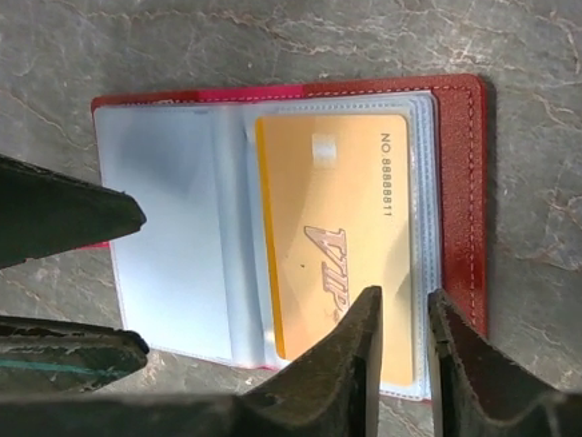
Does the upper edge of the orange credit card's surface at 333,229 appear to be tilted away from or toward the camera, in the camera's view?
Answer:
toward the camera
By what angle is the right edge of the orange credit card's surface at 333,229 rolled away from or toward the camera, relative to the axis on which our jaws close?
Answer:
toward the camera by 24°
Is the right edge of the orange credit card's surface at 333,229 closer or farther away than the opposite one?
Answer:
closer
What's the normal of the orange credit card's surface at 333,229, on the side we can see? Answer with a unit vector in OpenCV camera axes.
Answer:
(-0.59, 0.21, -0.78)
